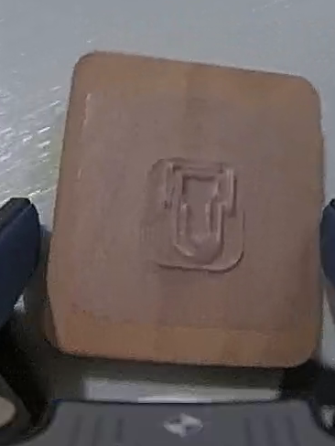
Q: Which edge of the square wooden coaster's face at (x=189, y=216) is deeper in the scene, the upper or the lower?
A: The upper edge
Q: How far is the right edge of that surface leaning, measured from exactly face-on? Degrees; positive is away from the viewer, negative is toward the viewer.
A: 8
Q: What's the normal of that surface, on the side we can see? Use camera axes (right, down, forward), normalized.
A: [0.10, -0.18, -0.98]
